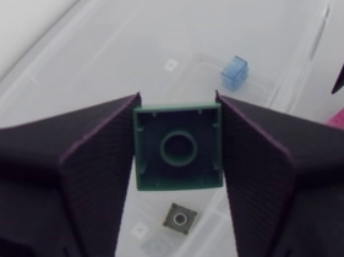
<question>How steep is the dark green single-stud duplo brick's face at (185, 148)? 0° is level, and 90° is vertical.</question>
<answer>37°</answer>
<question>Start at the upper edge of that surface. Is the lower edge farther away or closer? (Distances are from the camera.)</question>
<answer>farther away</answer>
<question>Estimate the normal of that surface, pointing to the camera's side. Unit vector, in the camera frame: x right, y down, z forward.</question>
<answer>(-0.04, 0.26, -0.96)</answer>
